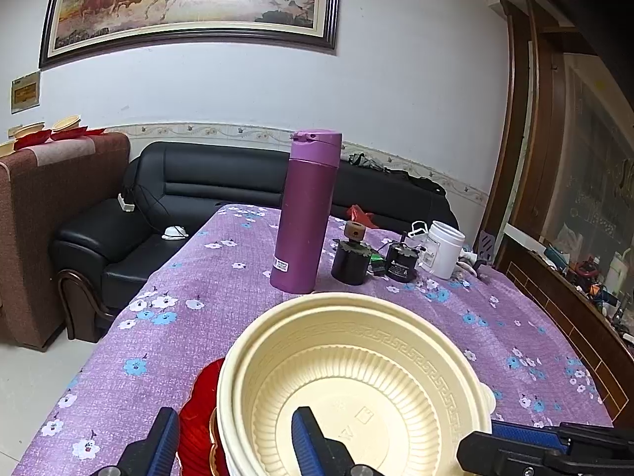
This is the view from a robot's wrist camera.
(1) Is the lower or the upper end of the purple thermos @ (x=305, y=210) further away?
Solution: The lower end
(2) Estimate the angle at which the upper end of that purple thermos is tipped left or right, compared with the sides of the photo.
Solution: Right by 10°
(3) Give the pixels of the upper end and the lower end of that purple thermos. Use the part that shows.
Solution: (x=318, y=127) and (x=289, y=293)
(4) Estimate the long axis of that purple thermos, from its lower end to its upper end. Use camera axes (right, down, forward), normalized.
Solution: [0.21, -0.95, -0.23]
